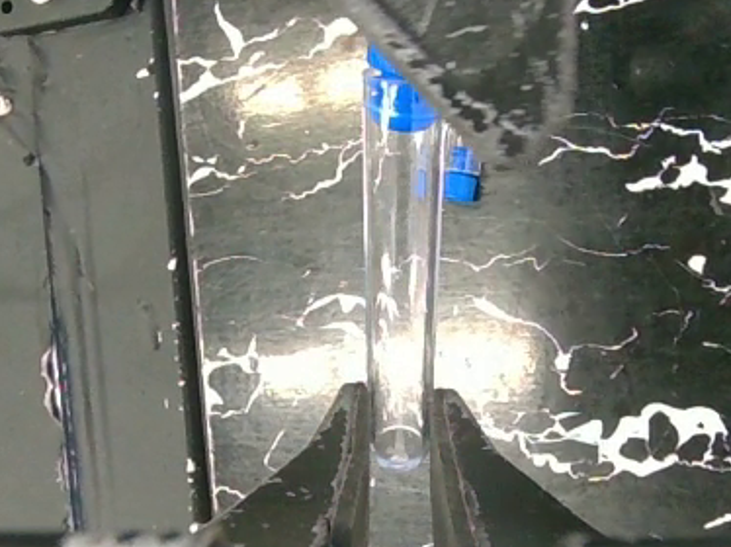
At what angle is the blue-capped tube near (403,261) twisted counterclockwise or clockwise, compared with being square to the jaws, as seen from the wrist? Clockwise by 2°
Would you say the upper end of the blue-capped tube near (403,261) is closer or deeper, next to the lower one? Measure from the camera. Closer
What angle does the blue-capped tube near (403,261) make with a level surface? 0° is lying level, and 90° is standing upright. 24°
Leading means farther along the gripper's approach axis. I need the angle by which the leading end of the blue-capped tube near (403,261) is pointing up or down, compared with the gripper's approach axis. Up by 69°
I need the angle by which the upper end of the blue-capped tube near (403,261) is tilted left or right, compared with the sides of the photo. Right by 1°
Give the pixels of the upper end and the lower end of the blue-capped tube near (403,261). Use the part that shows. (407,48) and (400,469)
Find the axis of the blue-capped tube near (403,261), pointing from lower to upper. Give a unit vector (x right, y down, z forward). x=-0.01, y=-0.89, z=-0.45
